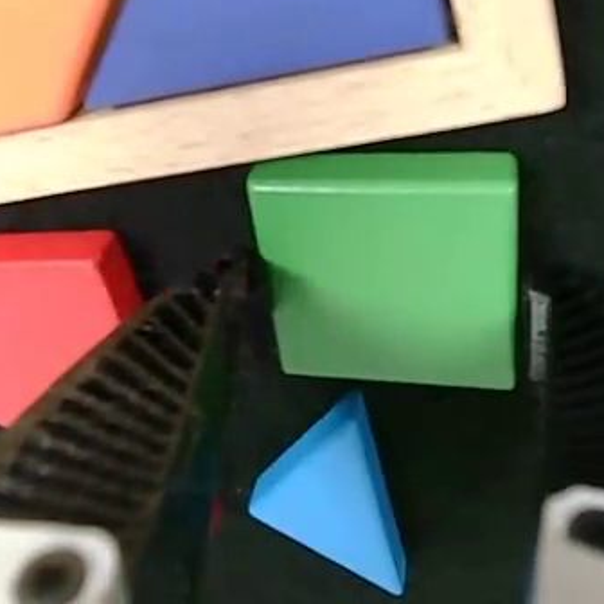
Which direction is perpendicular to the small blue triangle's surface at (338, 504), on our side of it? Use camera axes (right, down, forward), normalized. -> x=-0.22, y=0.61, z=-0.76
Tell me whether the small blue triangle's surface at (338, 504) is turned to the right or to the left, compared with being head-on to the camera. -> left
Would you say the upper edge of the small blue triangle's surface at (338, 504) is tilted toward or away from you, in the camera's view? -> toward
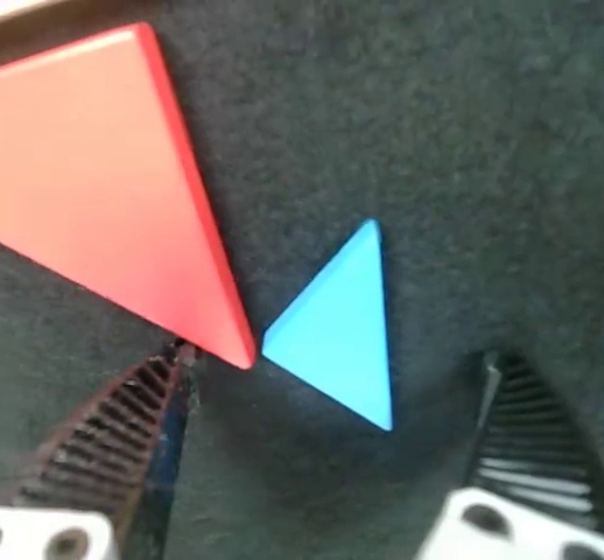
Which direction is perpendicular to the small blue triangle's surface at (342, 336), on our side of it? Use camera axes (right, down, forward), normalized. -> x=0.01, y=0.46, z=-0.89
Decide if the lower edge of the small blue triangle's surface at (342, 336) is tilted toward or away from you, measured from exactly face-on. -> away
